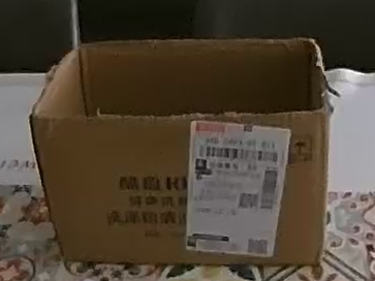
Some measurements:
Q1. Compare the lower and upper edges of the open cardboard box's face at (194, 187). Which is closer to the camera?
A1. Upper.

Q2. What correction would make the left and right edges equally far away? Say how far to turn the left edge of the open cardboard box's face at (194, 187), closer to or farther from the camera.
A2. Turn it 7 degrees closer to the camera.

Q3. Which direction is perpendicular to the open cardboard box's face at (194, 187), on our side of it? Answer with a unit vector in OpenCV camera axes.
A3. [-0.12, 0.51, -0.85]

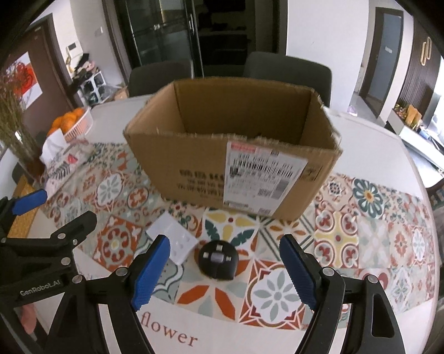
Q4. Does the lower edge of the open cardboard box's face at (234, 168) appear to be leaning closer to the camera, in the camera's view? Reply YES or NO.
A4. NO

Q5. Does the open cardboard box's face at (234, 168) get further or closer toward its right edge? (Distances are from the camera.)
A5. Closer.

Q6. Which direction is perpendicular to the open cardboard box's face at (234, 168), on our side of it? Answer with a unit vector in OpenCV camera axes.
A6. [-0.24, 0.78, -0.57]

